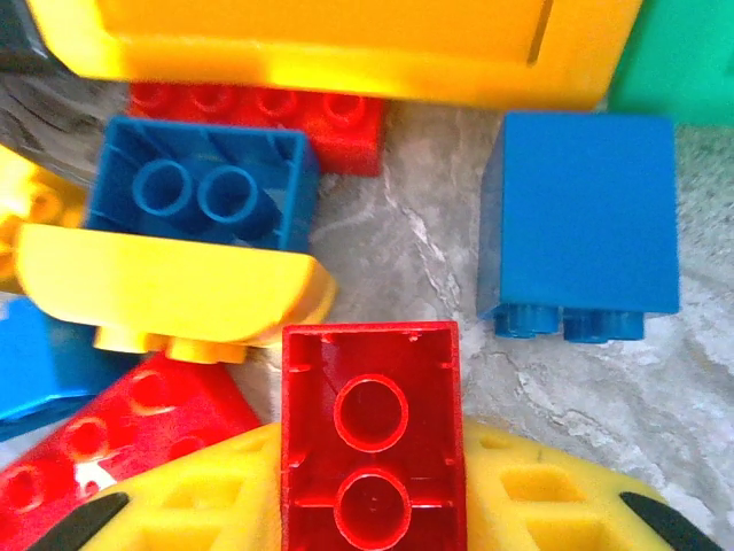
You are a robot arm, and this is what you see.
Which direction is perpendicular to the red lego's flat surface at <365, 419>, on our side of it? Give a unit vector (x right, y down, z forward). [-0.11, -0.19, -0.98]
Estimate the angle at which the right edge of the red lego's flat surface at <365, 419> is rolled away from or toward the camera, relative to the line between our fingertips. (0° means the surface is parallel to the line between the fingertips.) 6 degrees toward.
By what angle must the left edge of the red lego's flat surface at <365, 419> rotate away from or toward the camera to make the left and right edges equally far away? Turn it 7 degrees toward the camera.
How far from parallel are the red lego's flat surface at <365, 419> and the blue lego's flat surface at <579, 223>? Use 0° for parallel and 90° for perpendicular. 1 degree.
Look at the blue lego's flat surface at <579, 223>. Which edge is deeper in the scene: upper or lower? Upper.
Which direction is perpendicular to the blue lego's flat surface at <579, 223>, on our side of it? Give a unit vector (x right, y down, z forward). [-0.09, -0.18, -0.98]
